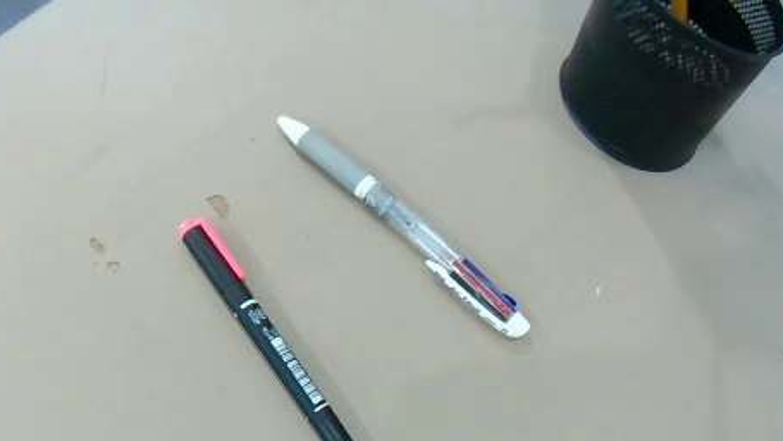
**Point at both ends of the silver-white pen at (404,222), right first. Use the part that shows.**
(523,335) and (278,117)

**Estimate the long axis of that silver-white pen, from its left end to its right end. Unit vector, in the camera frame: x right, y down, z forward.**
(0.73, 0.65, -0.23)

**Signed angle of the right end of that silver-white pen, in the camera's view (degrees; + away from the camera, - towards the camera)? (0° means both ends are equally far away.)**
-13

